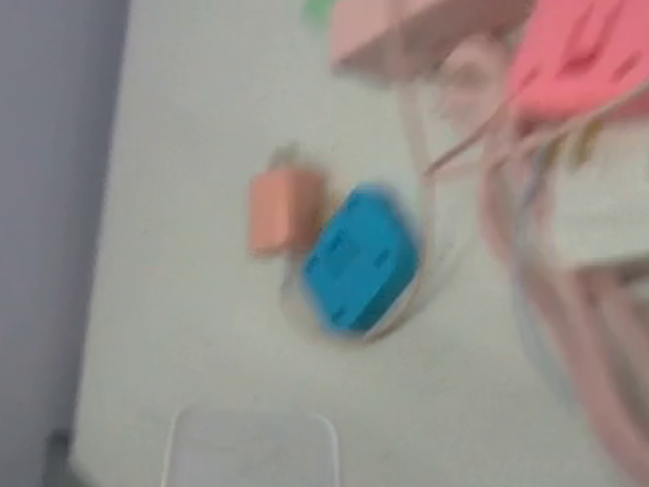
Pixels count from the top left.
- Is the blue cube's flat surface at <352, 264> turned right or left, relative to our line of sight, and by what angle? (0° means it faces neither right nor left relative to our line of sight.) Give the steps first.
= Normal (right, down, forward): (-0.76, -0.11, -0.64)
Result: left by 48°
